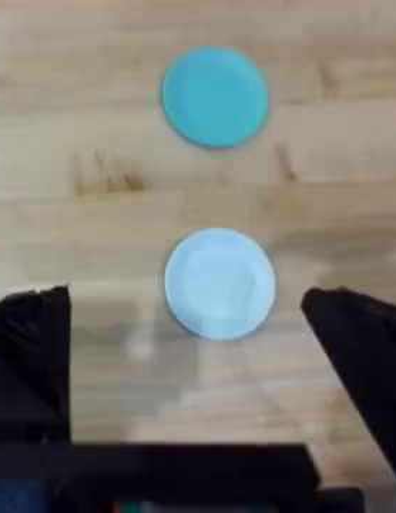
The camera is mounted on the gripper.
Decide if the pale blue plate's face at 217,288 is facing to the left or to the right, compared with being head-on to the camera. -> To the right
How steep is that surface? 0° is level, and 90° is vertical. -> 1°
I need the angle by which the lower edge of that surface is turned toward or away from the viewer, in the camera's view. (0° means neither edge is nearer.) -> 4° toward the viewer
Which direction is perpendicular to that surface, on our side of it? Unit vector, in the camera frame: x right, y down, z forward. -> (0.28, -0.13, -0.95)
